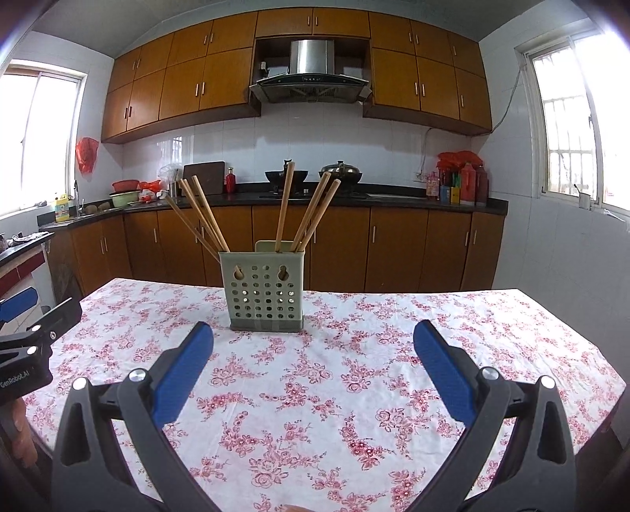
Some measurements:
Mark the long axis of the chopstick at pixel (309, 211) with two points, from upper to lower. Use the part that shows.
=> (328, 171) and (291, 252)
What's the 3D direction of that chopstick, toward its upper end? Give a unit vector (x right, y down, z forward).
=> (0.38, -0.73, -0.56)
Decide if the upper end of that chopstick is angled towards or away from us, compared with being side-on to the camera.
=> Towards.
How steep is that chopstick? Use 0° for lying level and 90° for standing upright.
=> 62 degrees.
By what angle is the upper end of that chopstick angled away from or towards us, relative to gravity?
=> 20 degrees towards.
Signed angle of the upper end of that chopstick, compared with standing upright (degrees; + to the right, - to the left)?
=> 22
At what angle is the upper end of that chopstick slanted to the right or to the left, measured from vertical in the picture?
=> 24 degrees right.
